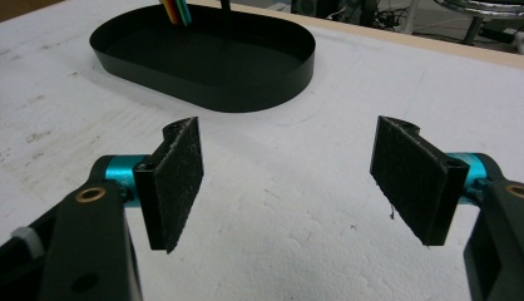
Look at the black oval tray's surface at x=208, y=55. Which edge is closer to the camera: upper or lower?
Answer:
The lower edge.
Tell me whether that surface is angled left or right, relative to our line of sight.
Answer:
Left.
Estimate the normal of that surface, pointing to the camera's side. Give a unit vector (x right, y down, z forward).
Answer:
[-0.09, -0.67, -0.74]
